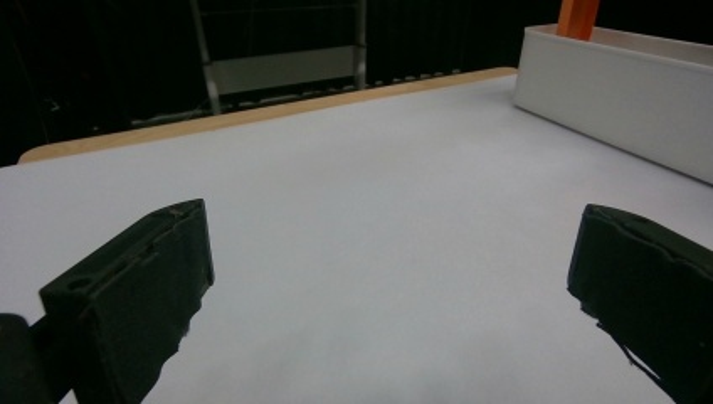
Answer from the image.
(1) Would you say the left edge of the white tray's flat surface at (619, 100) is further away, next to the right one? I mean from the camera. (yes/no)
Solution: Yes
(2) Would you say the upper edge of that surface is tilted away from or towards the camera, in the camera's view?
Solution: Towards the camera
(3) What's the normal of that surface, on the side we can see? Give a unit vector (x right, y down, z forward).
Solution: (-0.87, 0.32, -0.37)
